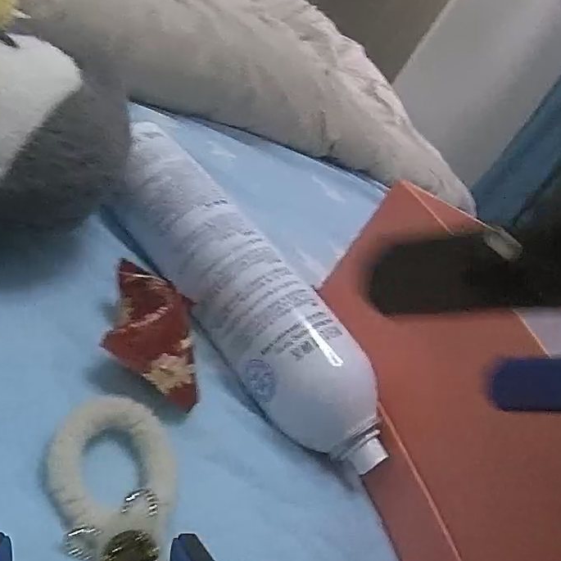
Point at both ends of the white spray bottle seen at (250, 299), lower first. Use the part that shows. (370, 470) and (118, 137)
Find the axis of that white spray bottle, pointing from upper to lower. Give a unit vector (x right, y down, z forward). x=0.58, y=0.74, z=-0.33
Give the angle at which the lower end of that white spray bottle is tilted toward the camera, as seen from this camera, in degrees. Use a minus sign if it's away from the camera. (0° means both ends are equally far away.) 22
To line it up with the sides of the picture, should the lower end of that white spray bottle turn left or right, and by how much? Turn it 37 deg left.
